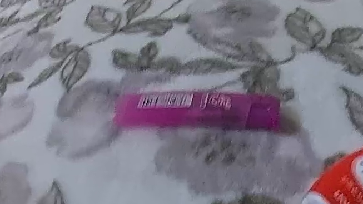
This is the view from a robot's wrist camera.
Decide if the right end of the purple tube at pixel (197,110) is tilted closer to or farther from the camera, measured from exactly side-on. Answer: closer
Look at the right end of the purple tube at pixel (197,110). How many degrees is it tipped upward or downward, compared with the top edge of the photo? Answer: 1° down
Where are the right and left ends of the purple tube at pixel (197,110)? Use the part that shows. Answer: (283,116) and (112,112)
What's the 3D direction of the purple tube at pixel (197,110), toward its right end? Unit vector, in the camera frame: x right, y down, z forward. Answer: (0.98, 0.04, -0.21)
